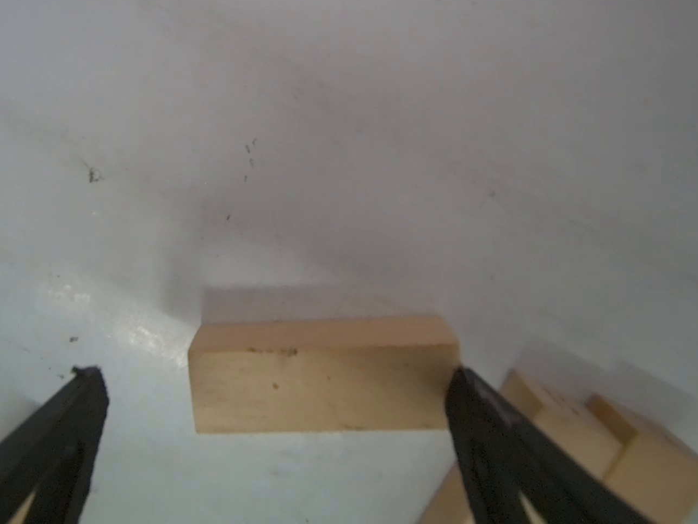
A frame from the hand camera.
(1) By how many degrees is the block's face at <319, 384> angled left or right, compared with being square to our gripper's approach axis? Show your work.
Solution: Normal (right, down, forward): x=0.12, y=0.35, z=-0.93
Fingers: x=-0.17, y=-0.62, z=0.77
Result: left by 5 deg
